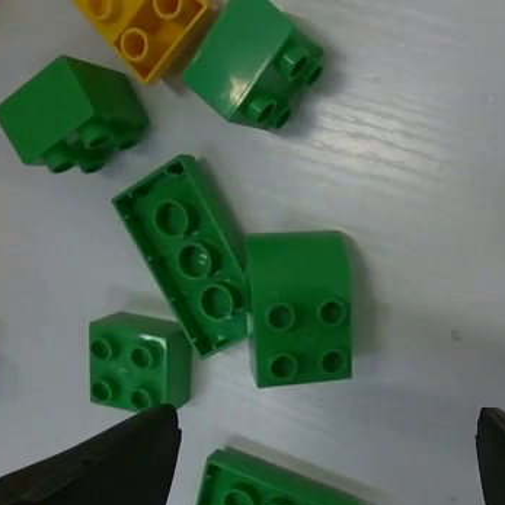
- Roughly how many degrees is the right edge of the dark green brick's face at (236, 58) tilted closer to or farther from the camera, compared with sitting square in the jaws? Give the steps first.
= Normal (right, down, forward): x=-0.36, y=0.10, z=-0.93
Line between the fingertips: x=0.99, y=-0.01, z=-0.17
Result: closer by 11°
